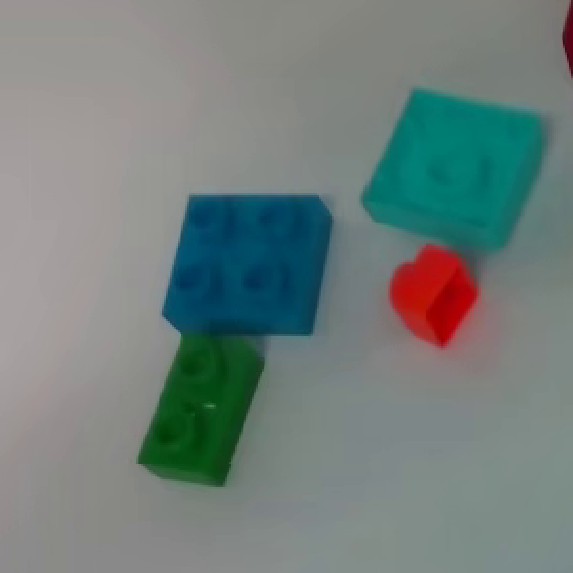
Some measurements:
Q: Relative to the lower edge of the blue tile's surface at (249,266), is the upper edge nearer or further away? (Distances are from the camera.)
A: Further away
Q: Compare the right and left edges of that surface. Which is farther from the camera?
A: Left
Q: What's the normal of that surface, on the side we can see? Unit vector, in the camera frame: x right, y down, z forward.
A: x=-0.35, y=-0.48, z=-0.81
